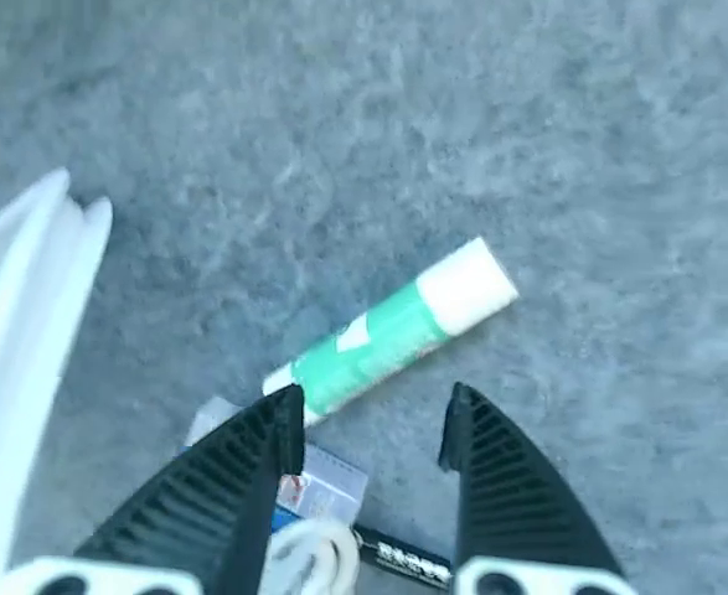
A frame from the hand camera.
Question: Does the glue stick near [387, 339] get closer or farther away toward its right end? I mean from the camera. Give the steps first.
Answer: Ends: right [500, 264]; left [276, 414]
Axis, left to right (right, down, forward): (0.77, -0.55, -0.31)
Result: Closer.

